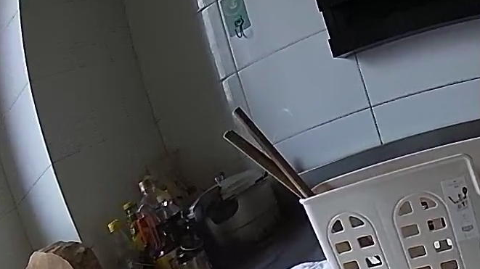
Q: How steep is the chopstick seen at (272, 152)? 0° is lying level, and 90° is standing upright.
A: 71°
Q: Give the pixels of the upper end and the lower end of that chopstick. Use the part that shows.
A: (235, 108) and (310, 198)
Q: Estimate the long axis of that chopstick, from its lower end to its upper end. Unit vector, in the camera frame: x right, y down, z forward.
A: (-0.64, -0.75, 0.17)
